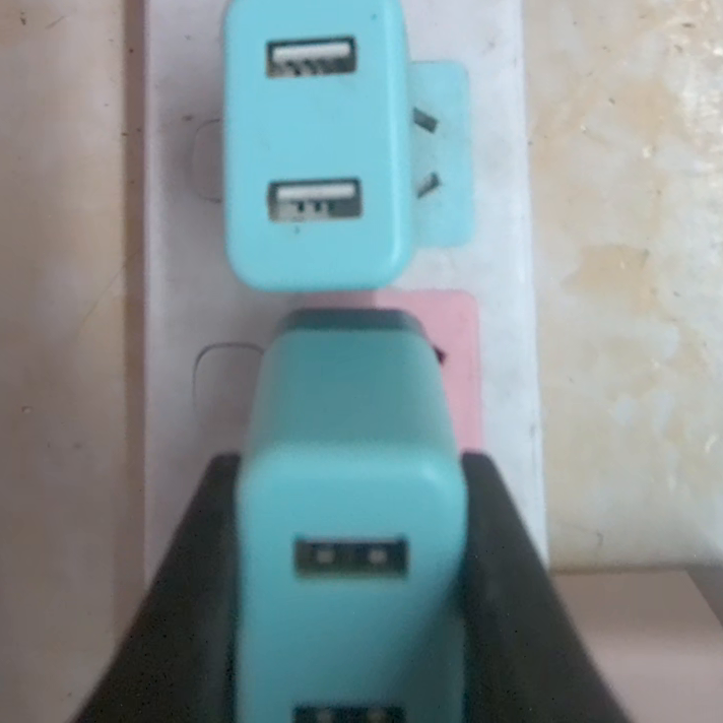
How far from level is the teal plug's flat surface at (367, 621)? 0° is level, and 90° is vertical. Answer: 6 degrees
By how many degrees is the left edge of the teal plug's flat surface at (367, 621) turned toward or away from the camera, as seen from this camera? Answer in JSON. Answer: {"direction": "none", "degrees": 0}
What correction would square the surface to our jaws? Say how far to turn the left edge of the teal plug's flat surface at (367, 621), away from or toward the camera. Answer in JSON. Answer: {"turn": "toward", "degrees": 1}
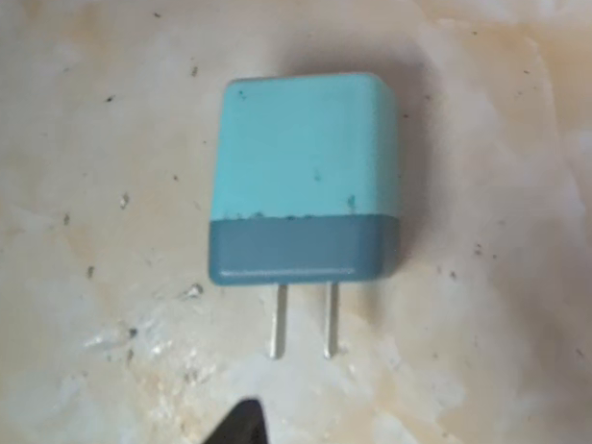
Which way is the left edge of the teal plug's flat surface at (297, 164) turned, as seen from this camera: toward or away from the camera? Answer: Away
